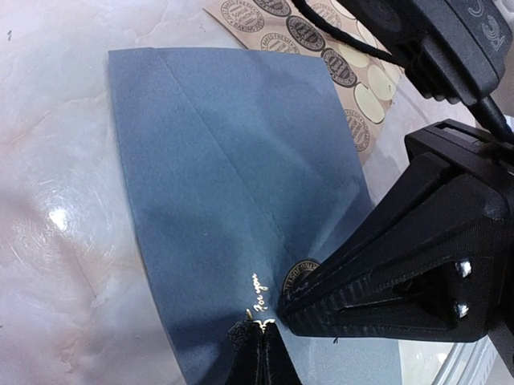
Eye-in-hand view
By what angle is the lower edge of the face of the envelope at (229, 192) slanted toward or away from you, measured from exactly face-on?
toward by 12 degrees

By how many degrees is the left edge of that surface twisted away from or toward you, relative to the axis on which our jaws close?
toward by 28 degrees

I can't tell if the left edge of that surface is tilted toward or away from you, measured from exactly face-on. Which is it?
toward

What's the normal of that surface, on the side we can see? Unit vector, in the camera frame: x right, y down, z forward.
[0.46, -0.19, -0.87]

